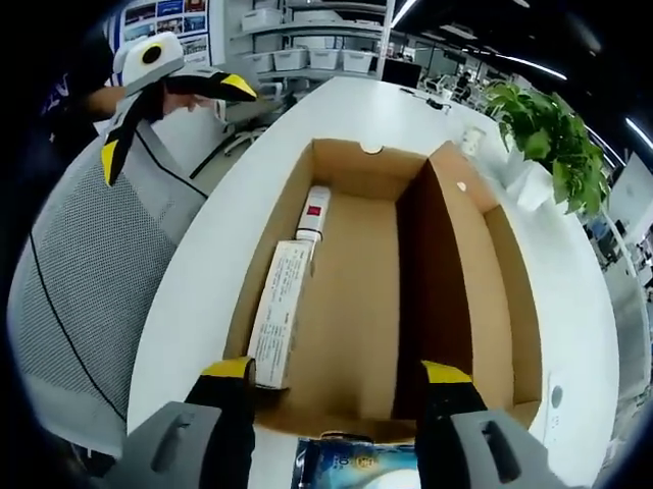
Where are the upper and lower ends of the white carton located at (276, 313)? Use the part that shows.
(294, 239) and (263, 387)
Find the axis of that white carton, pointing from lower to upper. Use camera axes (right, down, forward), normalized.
[0.12, -0.79, 0.60]
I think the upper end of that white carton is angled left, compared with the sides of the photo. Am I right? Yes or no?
No
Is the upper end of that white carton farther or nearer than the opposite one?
Farther
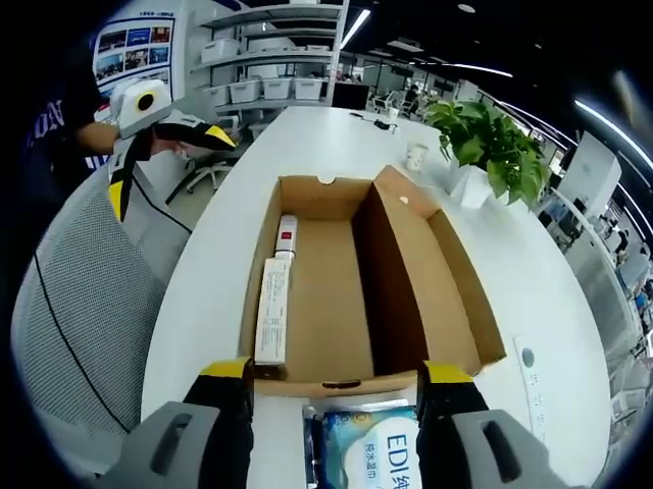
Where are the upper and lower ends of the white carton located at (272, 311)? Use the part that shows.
(278, 258) and (269, 365)
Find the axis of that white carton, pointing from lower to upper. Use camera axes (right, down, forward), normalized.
[-0.04, -0.72, 0.70]
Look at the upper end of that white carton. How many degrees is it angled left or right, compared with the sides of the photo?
5 degrees right
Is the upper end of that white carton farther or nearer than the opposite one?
Farther
